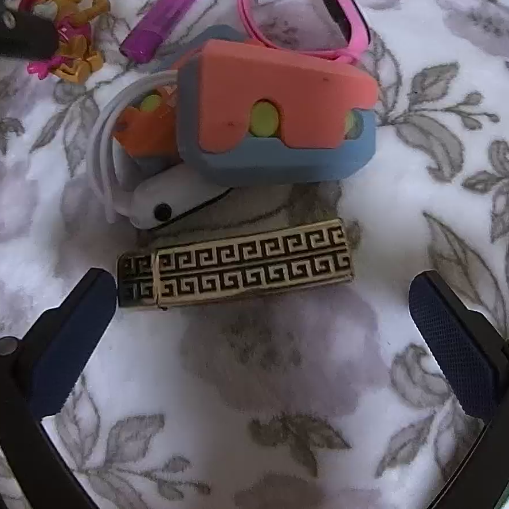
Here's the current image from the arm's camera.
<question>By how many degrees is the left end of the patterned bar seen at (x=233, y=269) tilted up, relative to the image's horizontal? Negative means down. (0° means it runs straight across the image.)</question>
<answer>-9</answer>
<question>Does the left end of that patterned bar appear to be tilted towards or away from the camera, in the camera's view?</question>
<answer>away from the camera</answer>
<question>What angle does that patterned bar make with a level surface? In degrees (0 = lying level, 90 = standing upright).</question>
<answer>1°</answer>
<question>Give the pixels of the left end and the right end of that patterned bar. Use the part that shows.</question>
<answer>(x=117, y=284) and (x=348, y=246)</answer>
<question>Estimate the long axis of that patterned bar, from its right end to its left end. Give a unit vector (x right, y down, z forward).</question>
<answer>x=-0.98, y=0.18, z=0.11</answer>
